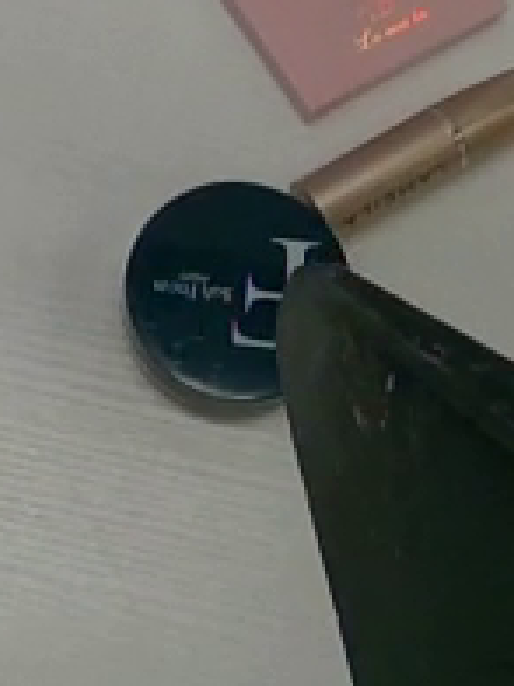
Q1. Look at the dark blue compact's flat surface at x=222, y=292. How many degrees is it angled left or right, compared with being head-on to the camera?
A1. Right by 7 deg.

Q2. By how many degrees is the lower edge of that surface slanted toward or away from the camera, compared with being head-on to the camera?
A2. Toward the camera by 13 deg.

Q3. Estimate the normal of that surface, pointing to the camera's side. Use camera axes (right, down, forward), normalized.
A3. [0.14, -0.20, -0.97]

